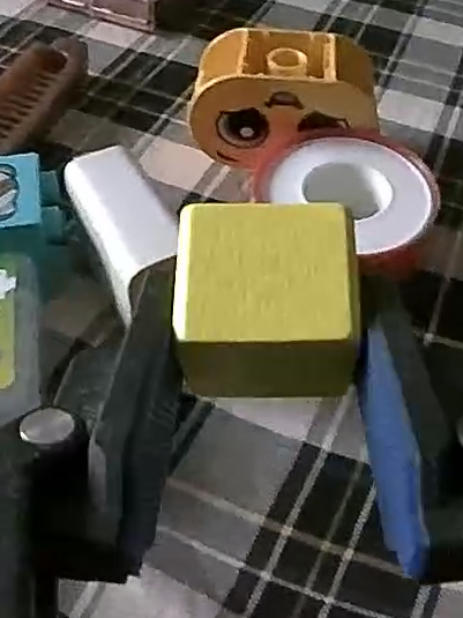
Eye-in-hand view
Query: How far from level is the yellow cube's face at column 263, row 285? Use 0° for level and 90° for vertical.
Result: 17 degrees.
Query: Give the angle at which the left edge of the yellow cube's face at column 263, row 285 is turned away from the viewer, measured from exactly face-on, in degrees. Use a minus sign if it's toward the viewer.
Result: -3
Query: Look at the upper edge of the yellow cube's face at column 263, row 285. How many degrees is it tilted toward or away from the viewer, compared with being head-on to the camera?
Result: 23 degrees away.
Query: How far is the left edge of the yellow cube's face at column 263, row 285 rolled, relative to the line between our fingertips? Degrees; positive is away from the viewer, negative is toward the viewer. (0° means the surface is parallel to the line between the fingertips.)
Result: -2
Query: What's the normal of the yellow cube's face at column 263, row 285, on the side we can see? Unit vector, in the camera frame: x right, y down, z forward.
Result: x=0.00, y=-0.36, z=-0.93
